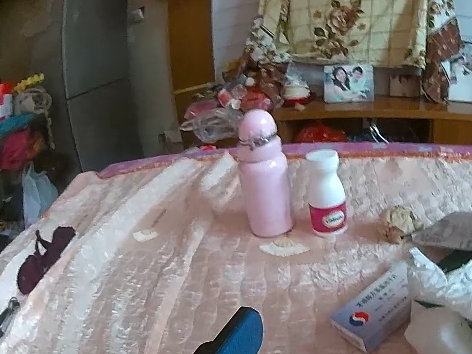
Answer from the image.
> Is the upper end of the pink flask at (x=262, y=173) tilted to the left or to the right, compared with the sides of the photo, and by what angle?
Left by 7°
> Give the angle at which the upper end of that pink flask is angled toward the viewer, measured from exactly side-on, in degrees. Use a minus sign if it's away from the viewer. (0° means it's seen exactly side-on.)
17
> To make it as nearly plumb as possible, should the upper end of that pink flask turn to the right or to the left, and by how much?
Turn it left by 3°
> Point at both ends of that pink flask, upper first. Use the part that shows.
(x=256, y=109) and (x=271, y=237)
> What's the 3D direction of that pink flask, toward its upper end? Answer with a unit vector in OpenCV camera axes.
x=-0.16, y=-0.95, z=-0.27
